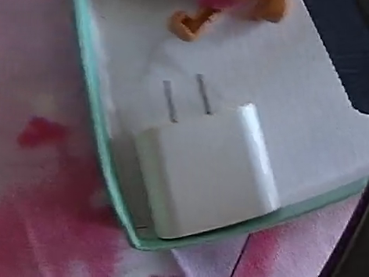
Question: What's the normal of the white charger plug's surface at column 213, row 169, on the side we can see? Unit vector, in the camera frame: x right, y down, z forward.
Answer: [0.18, 0.01, -0.98]

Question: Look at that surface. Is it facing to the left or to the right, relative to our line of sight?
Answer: To the right

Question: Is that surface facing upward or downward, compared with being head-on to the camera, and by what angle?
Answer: 4 deg downward

